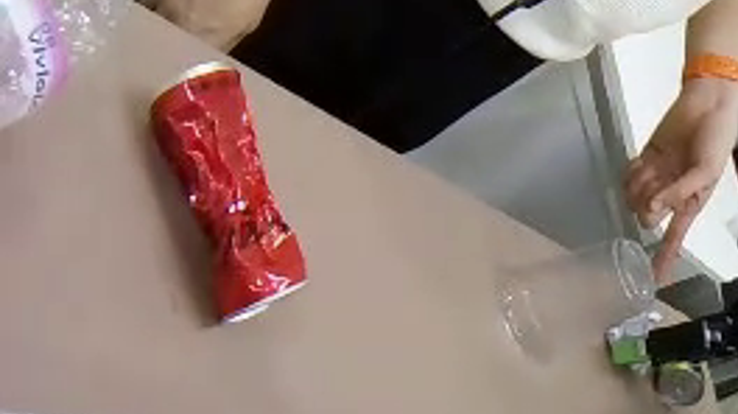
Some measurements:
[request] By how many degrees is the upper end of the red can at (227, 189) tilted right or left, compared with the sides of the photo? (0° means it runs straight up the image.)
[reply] Left by 20 deg
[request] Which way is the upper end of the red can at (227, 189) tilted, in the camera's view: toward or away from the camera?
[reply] Away from the camera
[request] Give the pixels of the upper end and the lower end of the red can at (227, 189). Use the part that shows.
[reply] (187, 72) and (272, 304)
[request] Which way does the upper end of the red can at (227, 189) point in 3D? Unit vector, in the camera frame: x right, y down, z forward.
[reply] (-0.40, -0.90, 0.17)
